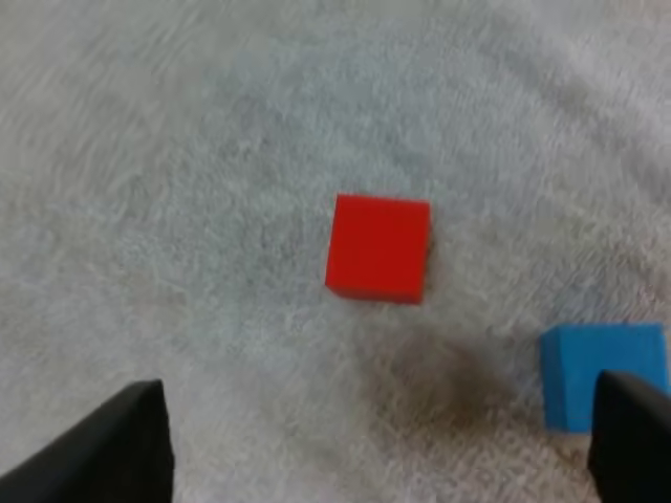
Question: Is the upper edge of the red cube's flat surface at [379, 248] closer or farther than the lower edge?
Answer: farther

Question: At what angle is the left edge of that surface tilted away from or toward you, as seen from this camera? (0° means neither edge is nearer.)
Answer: away by 2°

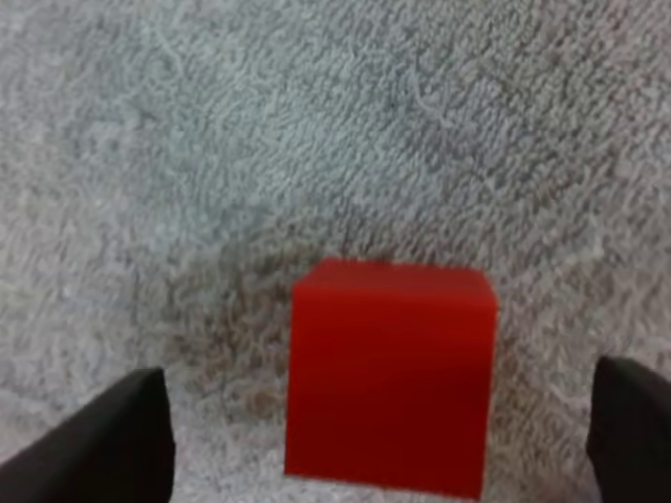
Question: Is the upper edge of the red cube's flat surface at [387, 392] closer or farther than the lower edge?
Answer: closer

